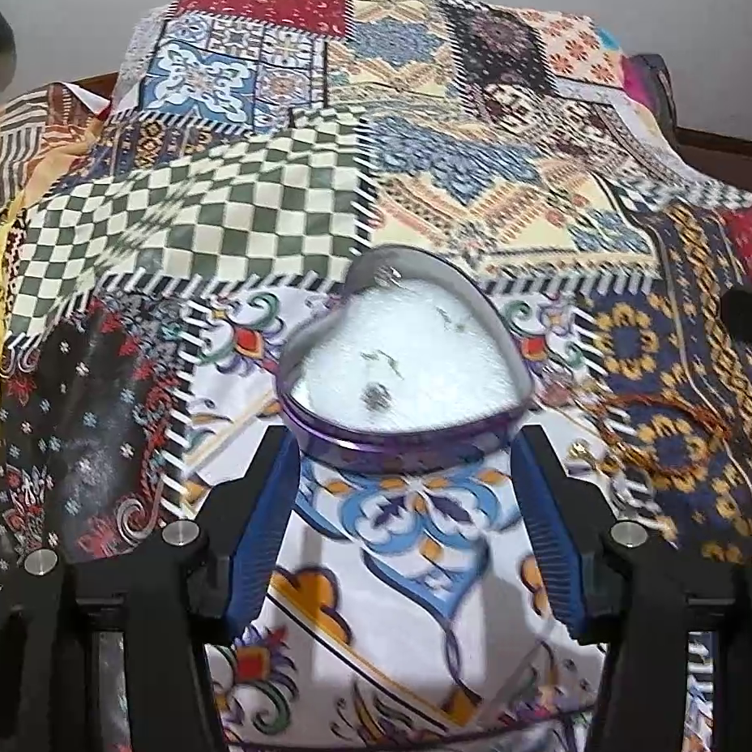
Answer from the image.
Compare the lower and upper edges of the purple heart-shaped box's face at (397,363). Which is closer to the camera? the lower edge
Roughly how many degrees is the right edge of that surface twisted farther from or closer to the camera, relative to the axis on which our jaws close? 5 deg farther from the camera
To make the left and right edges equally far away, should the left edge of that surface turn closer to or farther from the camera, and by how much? turn it 7 deg farther from the camera
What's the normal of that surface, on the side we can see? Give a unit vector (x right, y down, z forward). (0.06, -0.57, -0.82)
